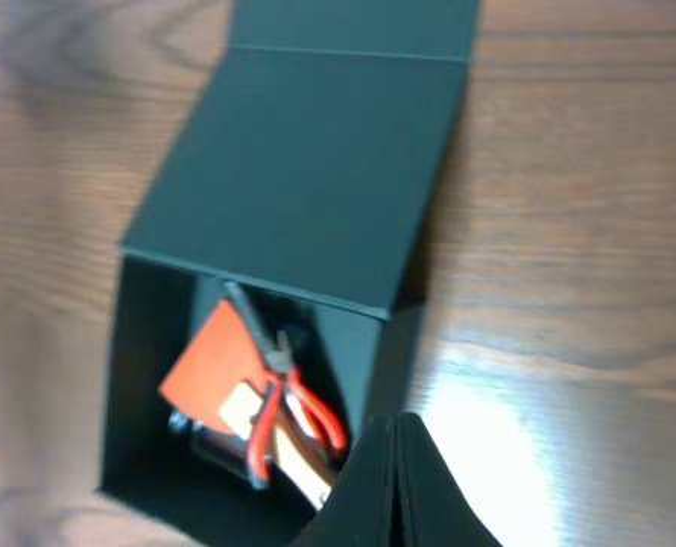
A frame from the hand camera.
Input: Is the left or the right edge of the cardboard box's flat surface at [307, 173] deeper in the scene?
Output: Left
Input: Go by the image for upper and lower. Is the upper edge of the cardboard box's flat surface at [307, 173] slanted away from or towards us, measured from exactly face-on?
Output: Away
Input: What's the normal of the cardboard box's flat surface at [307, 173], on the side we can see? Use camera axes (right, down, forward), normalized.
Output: [-0.33, -0.39, -0.86]
